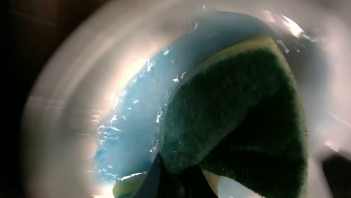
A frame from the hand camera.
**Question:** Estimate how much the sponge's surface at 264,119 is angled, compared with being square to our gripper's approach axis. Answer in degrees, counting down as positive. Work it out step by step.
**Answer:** Normal (right, down, forward): [0.26, 0.33, -0.91]
Fingers: [0.01, -0.44, 0.90]
Result: -6

